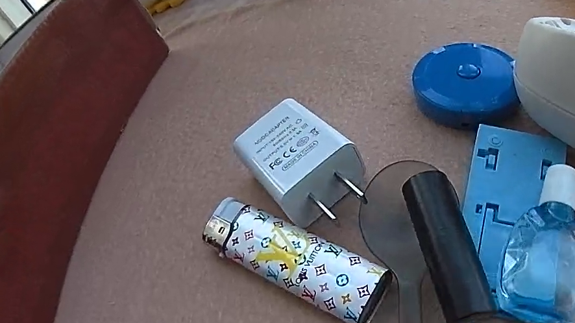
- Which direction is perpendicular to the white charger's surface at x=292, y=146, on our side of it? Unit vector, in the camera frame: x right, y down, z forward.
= x=-0.41, y=-0.57, z=-0.71
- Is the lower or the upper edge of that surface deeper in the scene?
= Upper
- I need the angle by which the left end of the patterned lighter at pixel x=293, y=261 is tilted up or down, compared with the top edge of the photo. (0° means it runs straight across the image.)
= Up by 29 degrees
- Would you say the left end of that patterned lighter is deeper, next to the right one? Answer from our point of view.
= Yes
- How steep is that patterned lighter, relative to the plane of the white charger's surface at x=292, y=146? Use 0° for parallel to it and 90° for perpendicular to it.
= 1 degree
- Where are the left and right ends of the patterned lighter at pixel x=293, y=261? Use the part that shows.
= x=211, y=215 and x=376, y=308
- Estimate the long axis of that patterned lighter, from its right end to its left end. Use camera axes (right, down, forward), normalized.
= x=-0.72, y=-0.30, z=0.63
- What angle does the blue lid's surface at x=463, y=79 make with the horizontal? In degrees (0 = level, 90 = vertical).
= 3 degrees
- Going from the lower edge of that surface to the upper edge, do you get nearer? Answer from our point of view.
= No
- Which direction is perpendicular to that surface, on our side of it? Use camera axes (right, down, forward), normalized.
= x=-0.39, y=-0.55, z=-0.74
